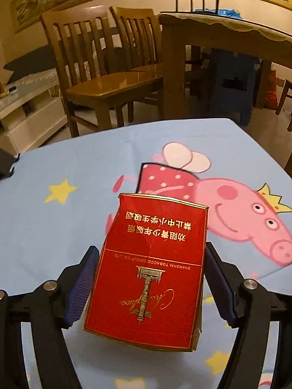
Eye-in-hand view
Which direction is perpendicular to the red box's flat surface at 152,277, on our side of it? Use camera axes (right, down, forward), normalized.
[-0.04, -0.54, -0.84]

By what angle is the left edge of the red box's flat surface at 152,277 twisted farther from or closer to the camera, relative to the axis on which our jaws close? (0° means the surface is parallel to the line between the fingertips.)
farther by 2°

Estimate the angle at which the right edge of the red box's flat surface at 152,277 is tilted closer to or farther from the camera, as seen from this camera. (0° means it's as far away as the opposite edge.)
closer by 1°

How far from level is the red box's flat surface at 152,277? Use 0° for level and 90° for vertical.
10°

